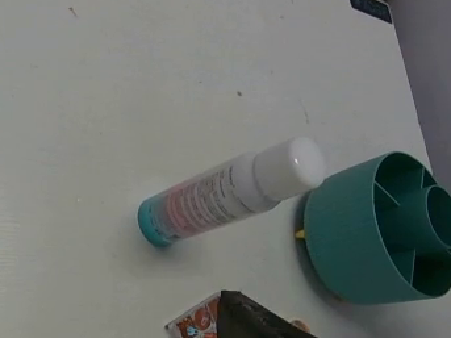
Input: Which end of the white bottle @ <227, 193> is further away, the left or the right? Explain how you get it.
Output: Ends: left <140, 228>; right <322, 155>
Axis, right to left (right, down, forward): x=-0.73, y=0.33, z=0.61
Result: left
